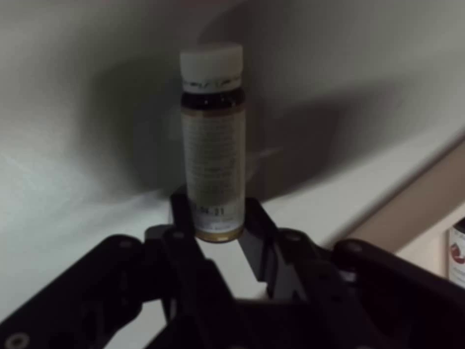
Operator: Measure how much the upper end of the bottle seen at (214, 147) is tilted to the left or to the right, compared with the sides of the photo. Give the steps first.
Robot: Ends: upper (207, 47); lower (221, 242)
Result: To the left by 4°
